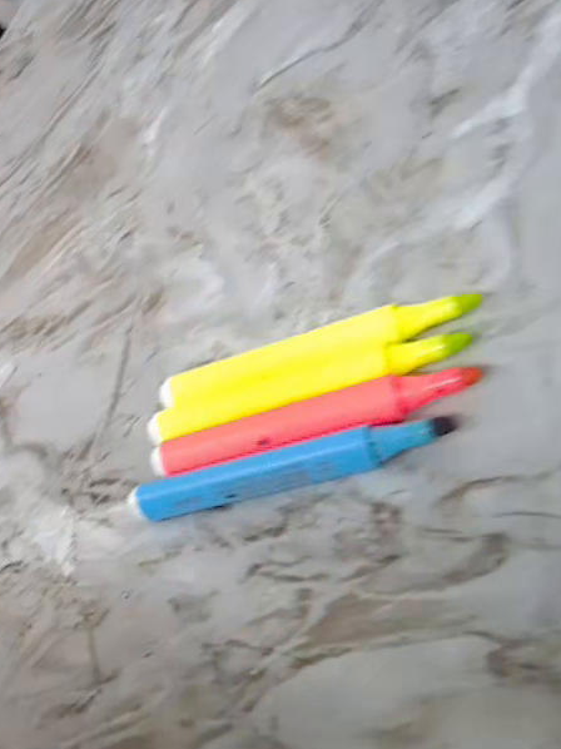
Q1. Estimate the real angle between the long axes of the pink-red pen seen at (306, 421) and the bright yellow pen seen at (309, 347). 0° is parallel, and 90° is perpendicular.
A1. 1 deg

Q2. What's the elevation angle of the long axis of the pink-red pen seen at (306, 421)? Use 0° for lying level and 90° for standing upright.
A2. 1 deg

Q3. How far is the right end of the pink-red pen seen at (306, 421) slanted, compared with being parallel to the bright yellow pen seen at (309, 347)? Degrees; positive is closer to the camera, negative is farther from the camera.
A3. 0

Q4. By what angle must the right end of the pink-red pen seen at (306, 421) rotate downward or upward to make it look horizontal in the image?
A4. Turn it down by 15 deg

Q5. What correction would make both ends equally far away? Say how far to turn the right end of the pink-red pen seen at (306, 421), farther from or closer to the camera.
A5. Turn it farther from the camera by 20 deg

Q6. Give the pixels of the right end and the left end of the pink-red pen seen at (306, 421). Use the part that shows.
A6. (481, 373) and (152, 463)

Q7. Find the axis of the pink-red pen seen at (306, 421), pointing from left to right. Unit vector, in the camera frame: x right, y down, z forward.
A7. [0.90, -0.26, -0.34]

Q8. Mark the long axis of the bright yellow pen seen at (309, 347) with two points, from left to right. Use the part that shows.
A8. (158, 393) and (480, 296)

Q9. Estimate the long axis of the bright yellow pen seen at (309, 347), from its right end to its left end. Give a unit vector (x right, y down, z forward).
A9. [-0.91, 0.23, 0.34]

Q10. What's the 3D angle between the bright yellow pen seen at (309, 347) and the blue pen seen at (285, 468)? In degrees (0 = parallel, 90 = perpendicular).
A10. 2 deg

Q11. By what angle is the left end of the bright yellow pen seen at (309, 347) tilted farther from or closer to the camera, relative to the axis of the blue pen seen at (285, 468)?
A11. 0 deg

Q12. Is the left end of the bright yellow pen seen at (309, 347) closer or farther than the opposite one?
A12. Farther

